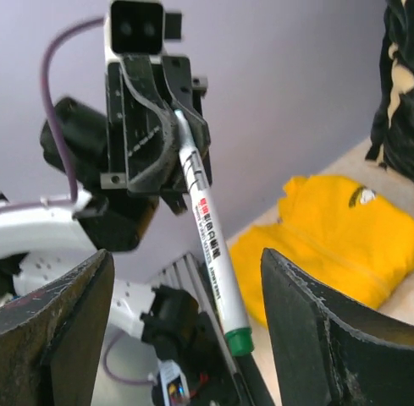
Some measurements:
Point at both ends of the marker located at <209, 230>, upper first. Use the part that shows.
<176, 110> and <244, 355>
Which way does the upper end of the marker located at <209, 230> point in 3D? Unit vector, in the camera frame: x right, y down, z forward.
x=-0.23, y=-0.80, z=0.55
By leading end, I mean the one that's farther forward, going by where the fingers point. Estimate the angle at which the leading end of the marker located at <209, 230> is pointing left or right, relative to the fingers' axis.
Left by 12°
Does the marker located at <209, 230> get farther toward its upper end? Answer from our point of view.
Yep
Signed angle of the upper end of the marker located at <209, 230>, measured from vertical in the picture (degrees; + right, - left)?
-15
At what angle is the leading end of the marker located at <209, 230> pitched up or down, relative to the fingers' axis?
Up by 6°
